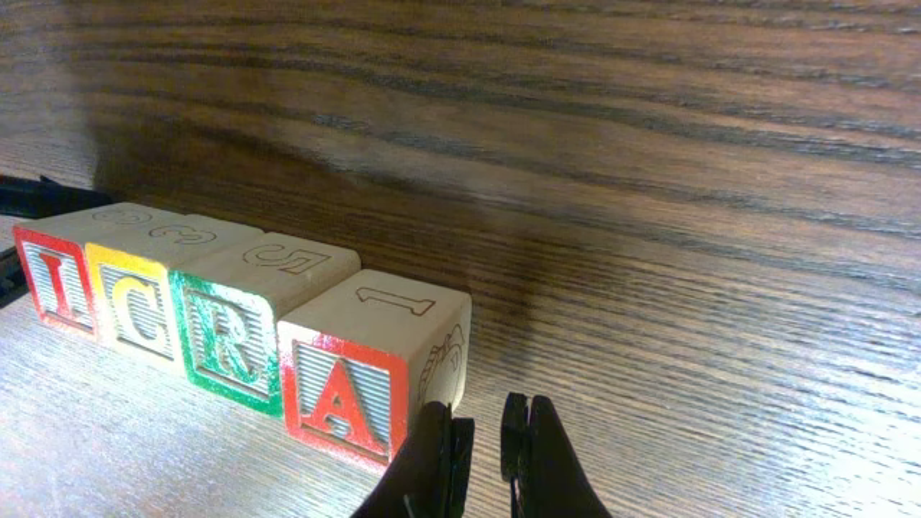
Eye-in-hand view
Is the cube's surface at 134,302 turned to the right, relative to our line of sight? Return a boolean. False
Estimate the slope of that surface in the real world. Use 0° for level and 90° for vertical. 1 degree.
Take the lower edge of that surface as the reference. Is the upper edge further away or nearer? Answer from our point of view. Nearer.
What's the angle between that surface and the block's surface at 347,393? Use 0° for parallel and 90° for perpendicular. 1 degree.
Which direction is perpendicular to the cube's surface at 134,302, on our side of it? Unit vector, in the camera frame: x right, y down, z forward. (-0.38, 0.30, -0.87)
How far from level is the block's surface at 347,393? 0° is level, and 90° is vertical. 1 degree.
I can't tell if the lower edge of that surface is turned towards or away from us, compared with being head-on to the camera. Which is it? Away.
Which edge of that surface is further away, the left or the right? Left.
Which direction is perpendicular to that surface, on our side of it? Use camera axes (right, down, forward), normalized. (-0.37, 0.31, -0.88)
